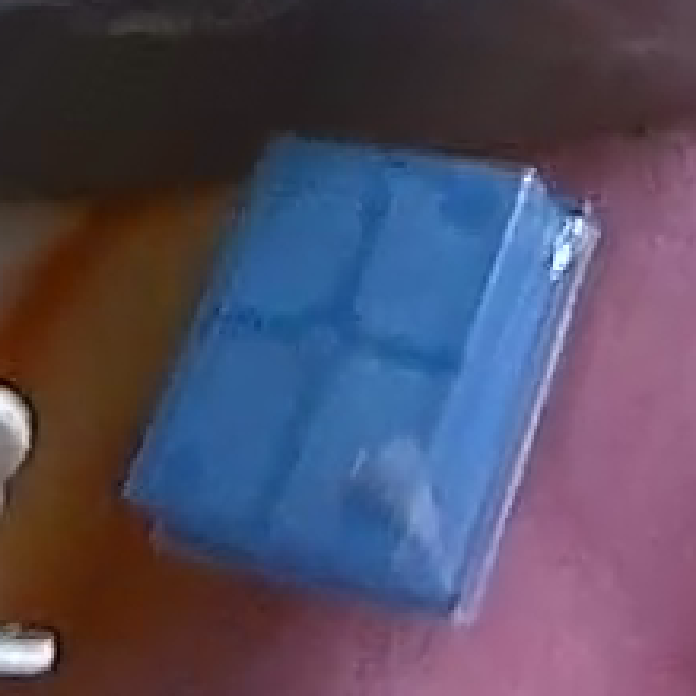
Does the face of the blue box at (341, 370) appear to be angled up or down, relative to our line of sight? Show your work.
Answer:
Normal (right, down, forward): [-0.32, -0.35, -0.88]
Result: up
